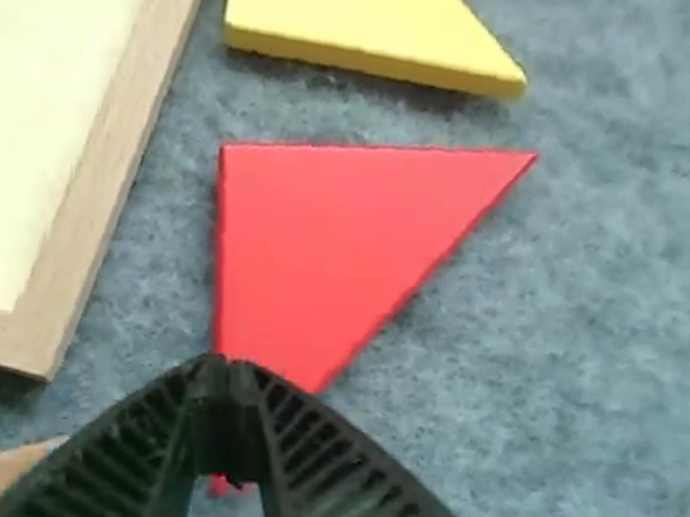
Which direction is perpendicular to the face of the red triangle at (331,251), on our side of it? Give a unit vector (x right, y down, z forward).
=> x=0.20, y=-0.27, z=-0.94
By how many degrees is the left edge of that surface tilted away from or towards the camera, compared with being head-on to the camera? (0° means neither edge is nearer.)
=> Towards by 11°
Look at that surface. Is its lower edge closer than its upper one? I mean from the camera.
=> Yes
